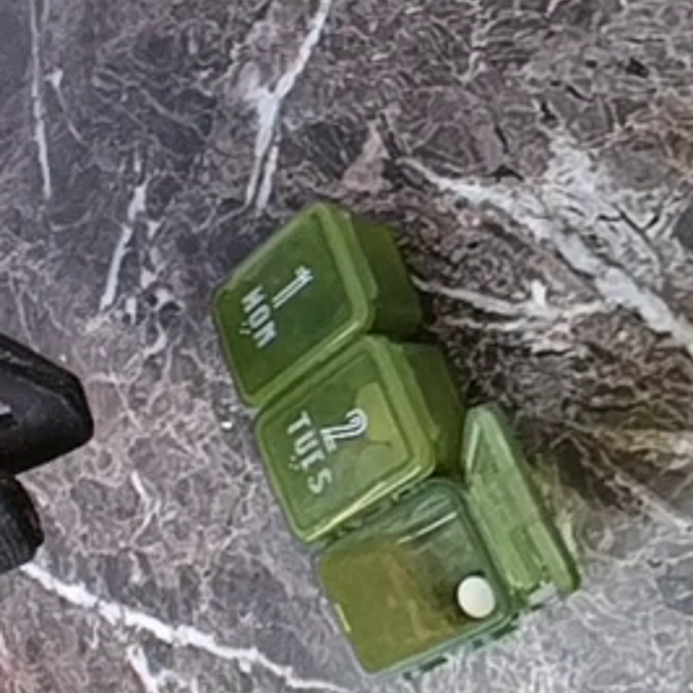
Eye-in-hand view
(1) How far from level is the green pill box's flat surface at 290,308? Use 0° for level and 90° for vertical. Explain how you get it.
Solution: Normal (right, down, forward): [-0.66, -0.05, -0.75]
Up: [-0.67, -0.02, -0.74]
Result: 2°
